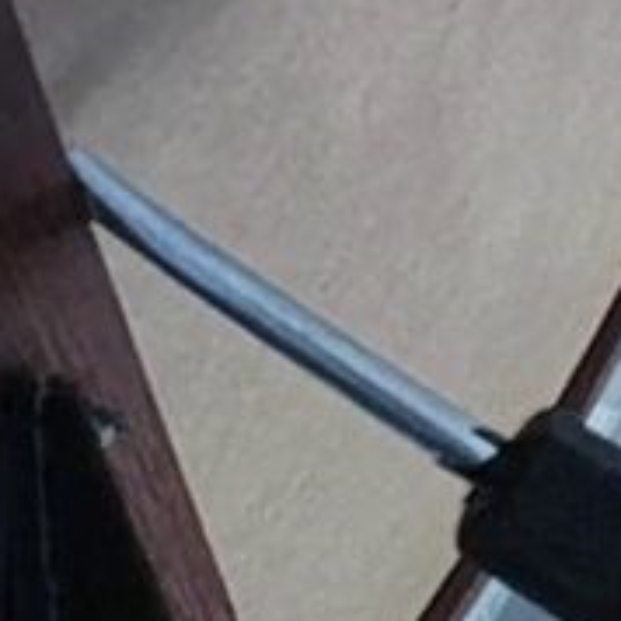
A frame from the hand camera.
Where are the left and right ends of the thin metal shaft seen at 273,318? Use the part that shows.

60,169 and 491,461

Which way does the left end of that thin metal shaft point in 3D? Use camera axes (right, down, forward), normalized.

[-0.82, -0.56, 0.14]

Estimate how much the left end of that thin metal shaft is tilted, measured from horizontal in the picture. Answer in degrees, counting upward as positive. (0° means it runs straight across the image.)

34

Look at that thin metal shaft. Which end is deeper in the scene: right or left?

Left

